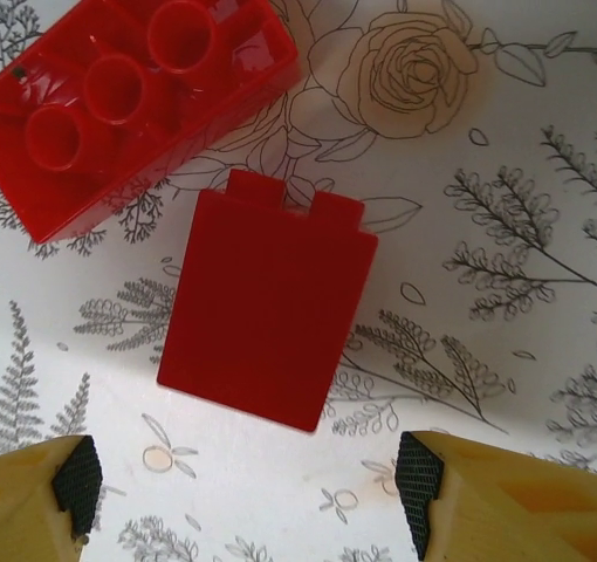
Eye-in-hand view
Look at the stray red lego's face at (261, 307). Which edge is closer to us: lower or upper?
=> upper
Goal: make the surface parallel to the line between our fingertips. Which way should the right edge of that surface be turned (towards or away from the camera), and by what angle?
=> turn it 10° away from the camera
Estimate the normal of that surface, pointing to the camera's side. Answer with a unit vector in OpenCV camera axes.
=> (-0.05, 0.20, -0.98)
